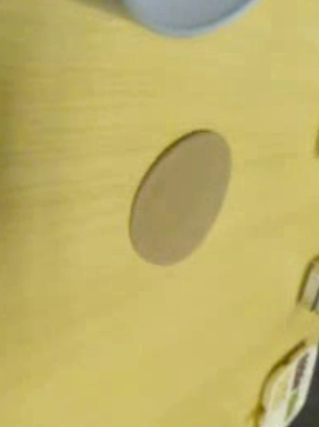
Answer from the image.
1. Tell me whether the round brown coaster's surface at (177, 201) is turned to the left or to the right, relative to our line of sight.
right
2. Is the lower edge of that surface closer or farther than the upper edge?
farther
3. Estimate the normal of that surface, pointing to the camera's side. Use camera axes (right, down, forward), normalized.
x=0.72, y=0.43, z=-0.55
